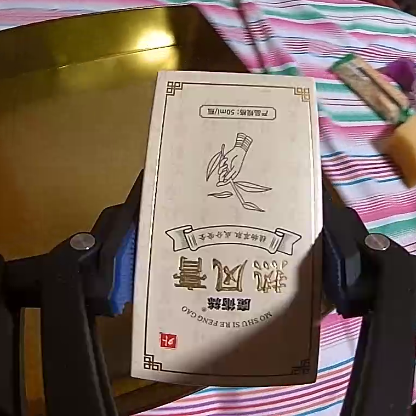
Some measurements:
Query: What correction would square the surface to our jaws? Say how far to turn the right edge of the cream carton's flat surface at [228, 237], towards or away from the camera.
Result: turn it towards the camera by 1 degree
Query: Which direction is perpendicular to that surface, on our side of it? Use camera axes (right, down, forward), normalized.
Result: [-0.03, -0.19, -0.98]
